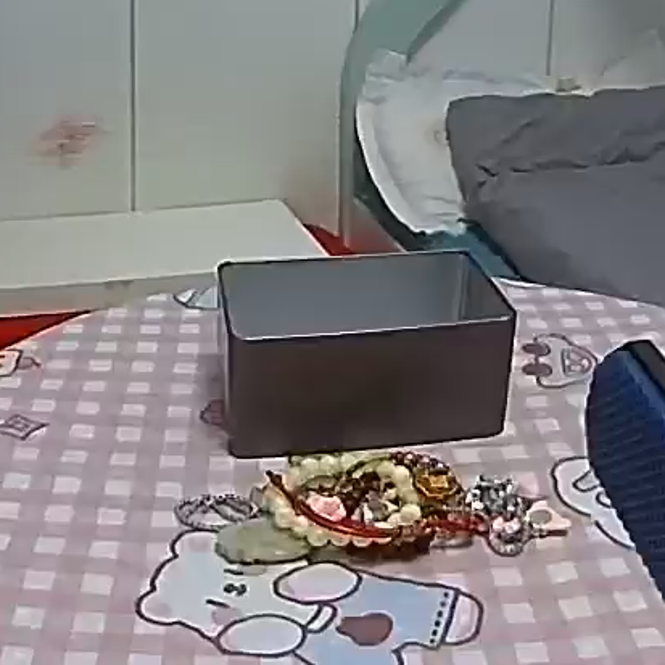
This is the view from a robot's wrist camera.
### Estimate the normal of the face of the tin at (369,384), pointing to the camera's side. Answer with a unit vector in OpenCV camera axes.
[0.18, 0.44, -0.88]

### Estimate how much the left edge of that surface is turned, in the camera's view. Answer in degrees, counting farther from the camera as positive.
-14

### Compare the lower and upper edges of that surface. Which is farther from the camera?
Lower.

